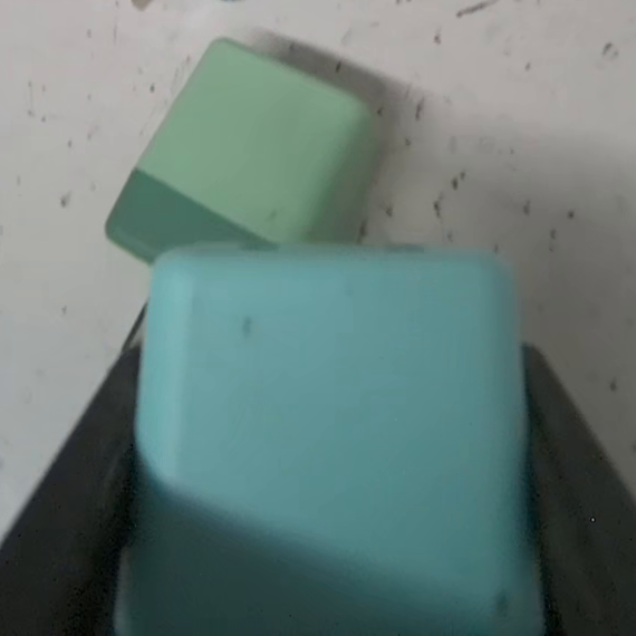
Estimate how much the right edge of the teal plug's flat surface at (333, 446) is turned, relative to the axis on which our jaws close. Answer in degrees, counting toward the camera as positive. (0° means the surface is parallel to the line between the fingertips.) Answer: 2
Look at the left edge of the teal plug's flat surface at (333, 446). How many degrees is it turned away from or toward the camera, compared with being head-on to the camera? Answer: Away from the camera by 1°
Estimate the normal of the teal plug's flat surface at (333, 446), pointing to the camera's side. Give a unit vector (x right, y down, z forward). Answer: x=-0.04, y=0.03, z=-1.00
